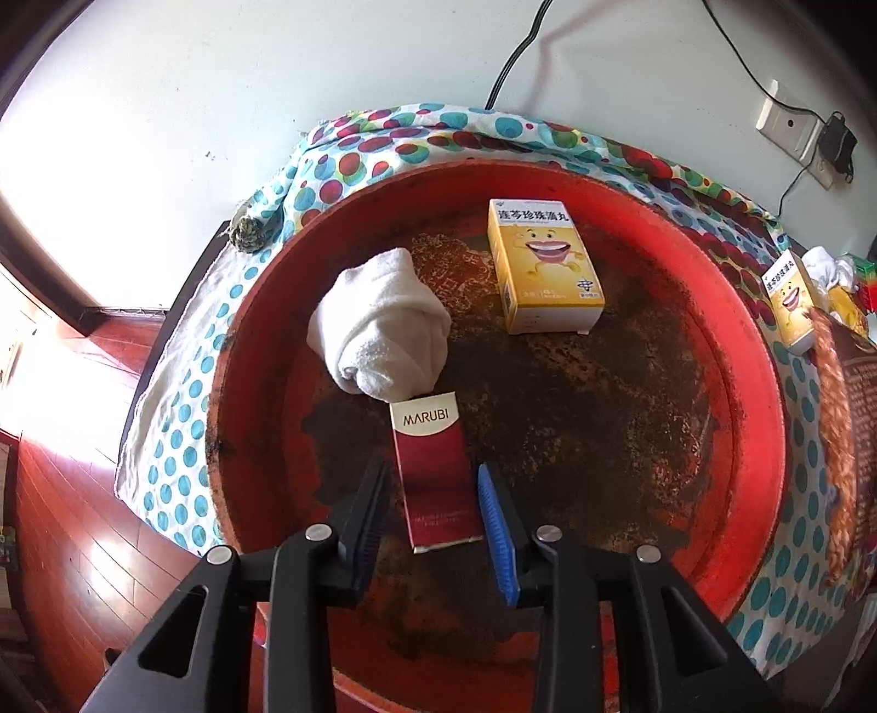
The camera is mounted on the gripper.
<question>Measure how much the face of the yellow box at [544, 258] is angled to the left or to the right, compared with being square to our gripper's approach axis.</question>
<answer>Left by 4°.</answer>
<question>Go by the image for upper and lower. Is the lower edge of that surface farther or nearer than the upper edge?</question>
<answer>Nearer.</answer>
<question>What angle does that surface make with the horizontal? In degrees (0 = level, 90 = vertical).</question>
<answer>1°.</answer>
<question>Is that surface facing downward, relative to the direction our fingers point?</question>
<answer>No.</answer>
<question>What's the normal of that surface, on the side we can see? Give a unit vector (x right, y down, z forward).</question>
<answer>[-0.03, -0.44, -0.90]</answer>
